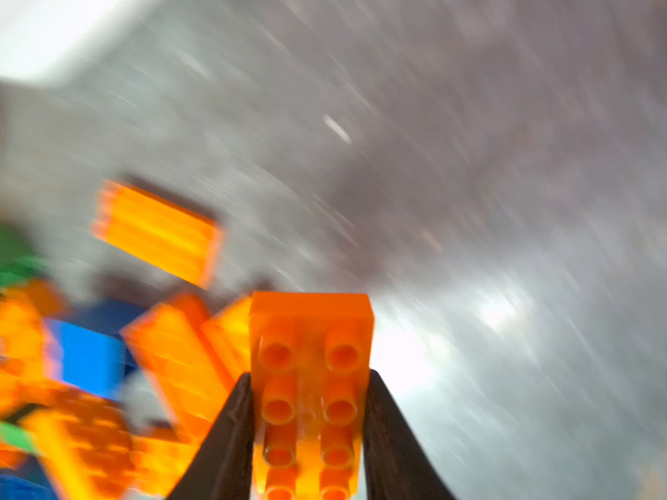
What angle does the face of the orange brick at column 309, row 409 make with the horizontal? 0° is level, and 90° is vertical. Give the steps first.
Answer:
Normal (right, down, forward): x=0.10, y=0.33, z=-0.94
Up: x=-0.14, y=0.21, z=-0.97
Result: 16°.
